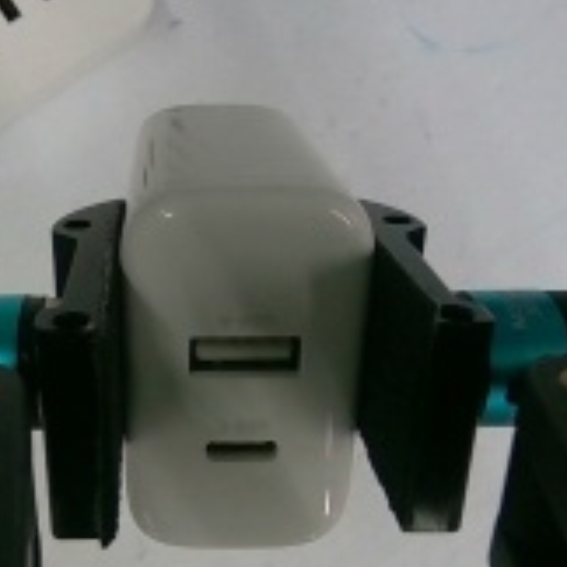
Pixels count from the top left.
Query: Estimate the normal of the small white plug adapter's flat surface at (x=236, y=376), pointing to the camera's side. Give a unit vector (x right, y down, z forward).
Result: [0.16, 0.35, -0.93]
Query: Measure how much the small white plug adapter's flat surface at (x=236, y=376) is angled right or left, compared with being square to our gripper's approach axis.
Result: 0 degrees
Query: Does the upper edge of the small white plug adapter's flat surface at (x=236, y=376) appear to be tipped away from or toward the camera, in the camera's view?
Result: Toward
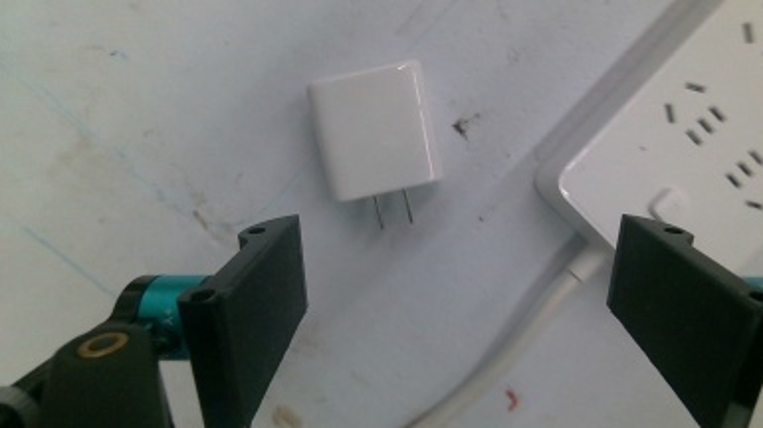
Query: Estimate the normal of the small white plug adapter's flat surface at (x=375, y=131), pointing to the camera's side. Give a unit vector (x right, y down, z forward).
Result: [-0.05, 0.07, -1.00]
